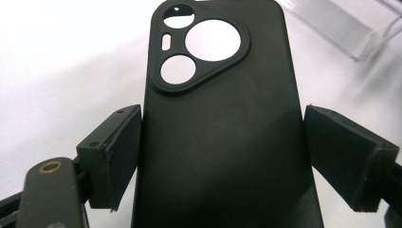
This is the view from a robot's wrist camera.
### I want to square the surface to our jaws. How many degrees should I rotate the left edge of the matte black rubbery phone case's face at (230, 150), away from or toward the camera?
Turn it 6° toward the camera

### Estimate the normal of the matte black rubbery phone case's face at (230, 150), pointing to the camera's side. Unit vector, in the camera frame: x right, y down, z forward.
[-0.10, -0.30, -0.95]

